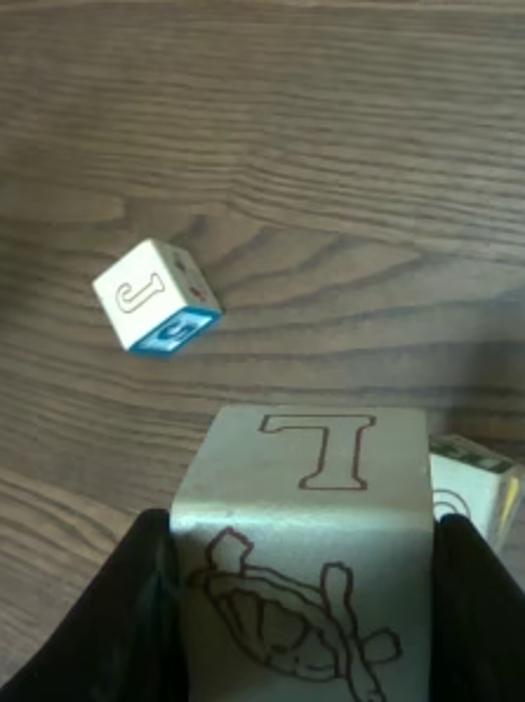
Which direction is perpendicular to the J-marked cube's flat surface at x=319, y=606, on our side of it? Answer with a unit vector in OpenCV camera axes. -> (-0.15, 0.28, -0.95)
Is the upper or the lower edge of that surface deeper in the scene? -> lower
